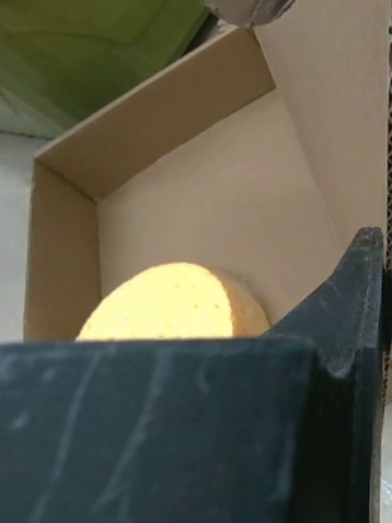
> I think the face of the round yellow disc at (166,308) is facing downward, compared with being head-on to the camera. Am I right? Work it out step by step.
Normal (right, down, forward): x=-0.56, y=-0.46, z=-0.69
Result: No.
